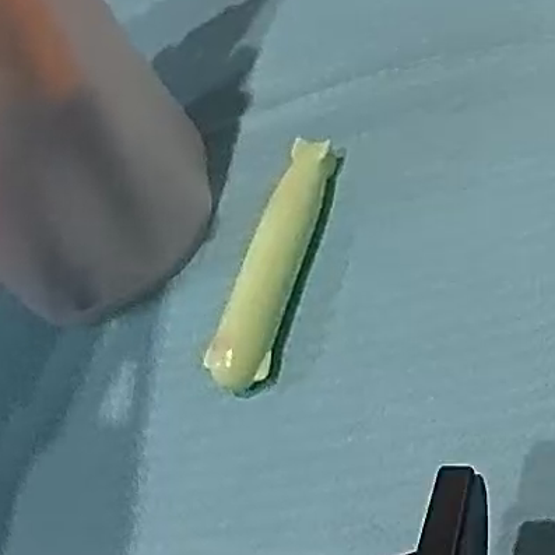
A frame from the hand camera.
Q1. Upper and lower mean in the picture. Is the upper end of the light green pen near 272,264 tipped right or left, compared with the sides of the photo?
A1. Right

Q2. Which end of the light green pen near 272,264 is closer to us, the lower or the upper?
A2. The lower end

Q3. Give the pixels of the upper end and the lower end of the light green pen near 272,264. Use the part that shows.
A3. 322,139 and 226,391

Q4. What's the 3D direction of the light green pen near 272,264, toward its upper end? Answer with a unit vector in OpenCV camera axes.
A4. [0.32, -0.85, 0.42]

